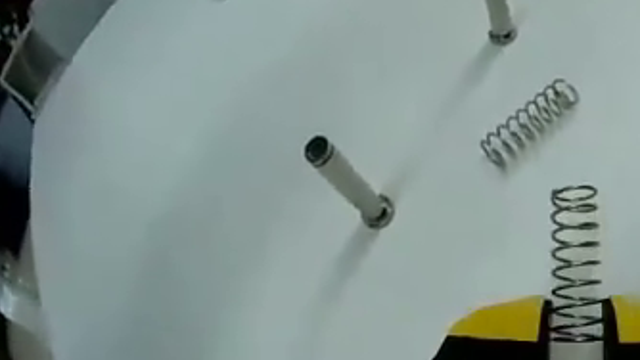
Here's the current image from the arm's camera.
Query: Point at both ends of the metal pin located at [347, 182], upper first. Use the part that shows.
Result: [309, 140] and [388, 222]
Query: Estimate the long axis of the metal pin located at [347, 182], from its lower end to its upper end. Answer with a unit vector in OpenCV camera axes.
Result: [-0.51, -0.46, -0.73]
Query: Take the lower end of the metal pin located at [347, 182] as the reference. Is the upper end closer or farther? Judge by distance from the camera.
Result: Closer
